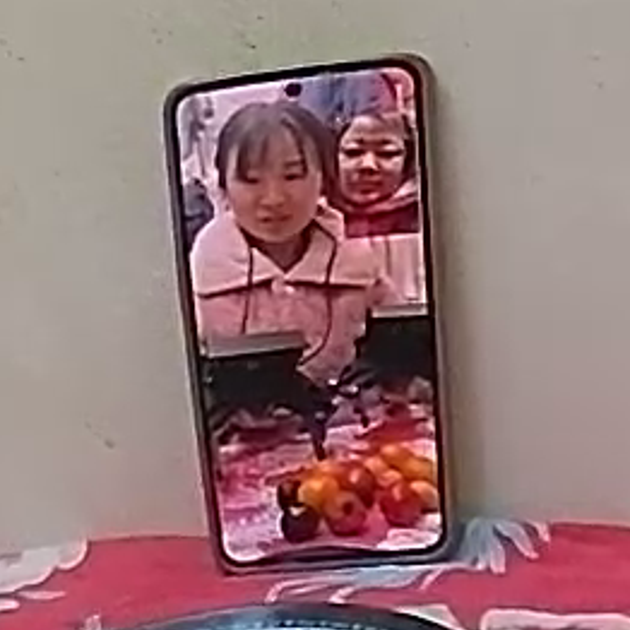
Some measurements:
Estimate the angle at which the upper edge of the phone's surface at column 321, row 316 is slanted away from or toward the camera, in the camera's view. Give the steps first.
Normal (right, down, forward): [-0.22, 0.09, -0.97]
Result: 6 degrees toward.
